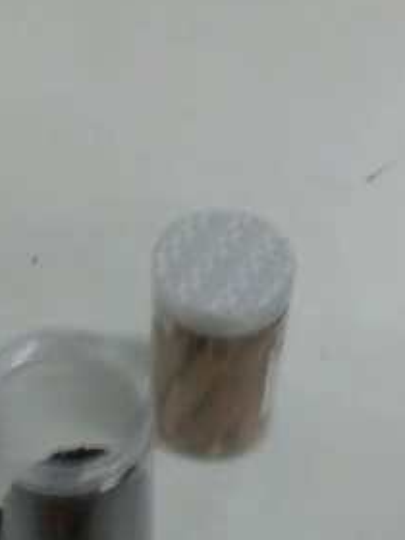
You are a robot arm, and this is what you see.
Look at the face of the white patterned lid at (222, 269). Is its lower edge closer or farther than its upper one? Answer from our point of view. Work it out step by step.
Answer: Normal (right, down, forward): (0.06, -0.66, -0.75)
Result: closer
